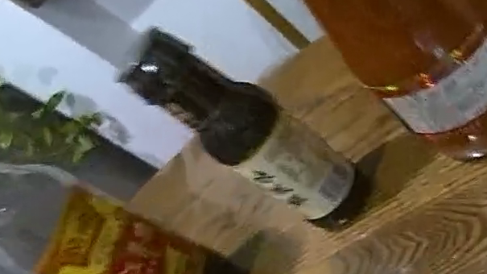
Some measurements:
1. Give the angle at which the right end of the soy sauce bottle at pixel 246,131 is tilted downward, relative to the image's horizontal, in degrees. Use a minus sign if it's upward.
37
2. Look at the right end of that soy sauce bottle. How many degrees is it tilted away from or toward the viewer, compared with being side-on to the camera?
20 degrees away from the viewer
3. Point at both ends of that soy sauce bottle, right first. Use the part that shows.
356,217 and 136,49
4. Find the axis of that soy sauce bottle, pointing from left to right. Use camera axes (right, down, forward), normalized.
(0.75, 0.58, 0.32)
